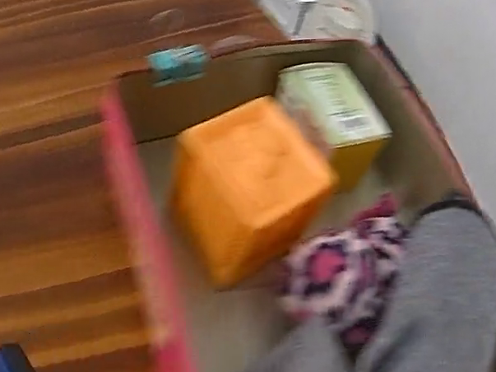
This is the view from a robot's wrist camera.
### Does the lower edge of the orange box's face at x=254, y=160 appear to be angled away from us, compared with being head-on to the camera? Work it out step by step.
Normal (right, down, forward): (0.29, -0.58, -0.76)
Result: nope

